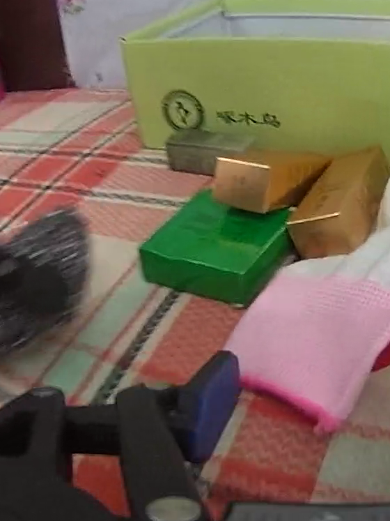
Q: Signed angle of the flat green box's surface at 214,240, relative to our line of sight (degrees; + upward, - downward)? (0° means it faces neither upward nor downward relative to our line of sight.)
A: 55
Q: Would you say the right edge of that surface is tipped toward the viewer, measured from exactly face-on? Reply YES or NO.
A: YES
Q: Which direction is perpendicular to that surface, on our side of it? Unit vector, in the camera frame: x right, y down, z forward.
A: (-0.16, -0.79, -0.59)
